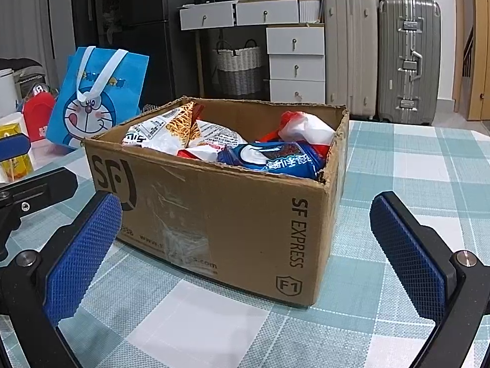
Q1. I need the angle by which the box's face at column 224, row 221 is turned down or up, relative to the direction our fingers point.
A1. Down by 3°

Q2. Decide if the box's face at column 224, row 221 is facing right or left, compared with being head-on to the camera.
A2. Left

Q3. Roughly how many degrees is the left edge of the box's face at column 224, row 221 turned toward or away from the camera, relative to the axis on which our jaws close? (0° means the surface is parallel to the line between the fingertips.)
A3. Away by 25°

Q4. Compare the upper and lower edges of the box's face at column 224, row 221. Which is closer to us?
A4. Upper

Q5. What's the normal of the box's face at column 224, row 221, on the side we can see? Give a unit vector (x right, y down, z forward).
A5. (-0.43, 0.47, -0.77)

